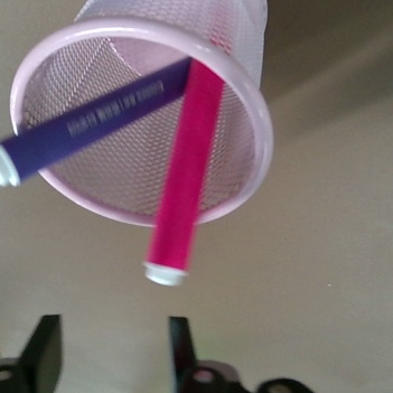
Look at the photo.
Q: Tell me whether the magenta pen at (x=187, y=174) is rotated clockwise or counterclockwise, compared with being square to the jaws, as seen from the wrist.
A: CW
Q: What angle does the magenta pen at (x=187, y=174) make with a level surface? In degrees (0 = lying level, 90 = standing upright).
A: 55 degrees
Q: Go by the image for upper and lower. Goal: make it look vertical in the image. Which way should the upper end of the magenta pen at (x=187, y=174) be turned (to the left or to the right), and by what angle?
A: Turn it left by 12 degrees
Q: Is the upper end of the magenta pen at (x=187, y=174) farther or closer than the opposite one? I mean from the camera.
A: Farther
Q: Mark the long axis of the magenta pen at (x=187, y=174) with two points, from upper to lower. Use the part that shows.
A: (x=211, y=63) and (x=163, y=283)
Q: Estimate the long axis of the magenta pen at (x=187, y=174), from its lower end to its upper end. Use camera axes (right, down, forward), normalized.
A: [0.21, -0.97, 0.11]
